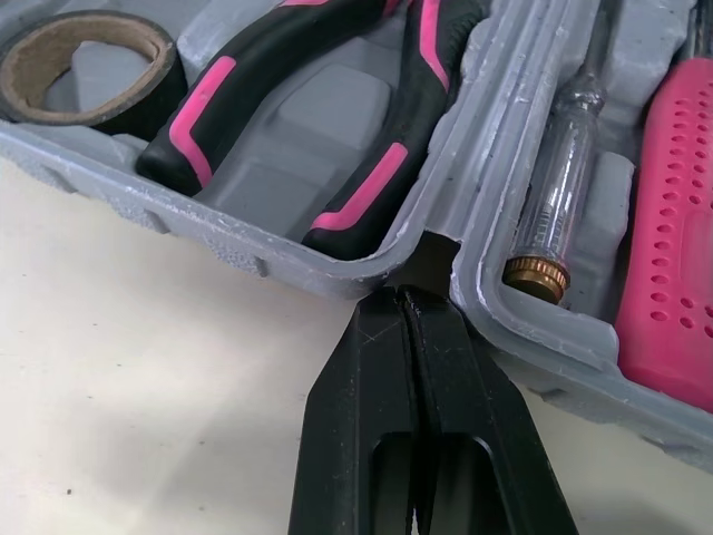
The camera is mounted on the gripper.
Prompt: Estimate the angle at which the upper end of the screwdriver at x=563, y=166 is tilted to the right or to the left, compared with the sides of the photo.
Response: to the right by 15°

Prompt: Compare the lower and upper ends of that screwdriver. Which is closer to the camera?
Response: the lower end

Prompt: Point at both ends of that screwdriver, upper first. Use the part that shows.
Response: x=605, y=9 and x=528, y=297

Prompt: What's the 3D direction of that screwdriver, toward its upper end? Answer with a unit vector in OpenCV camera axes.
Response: x=0.40, y=-0.80, z=0.45

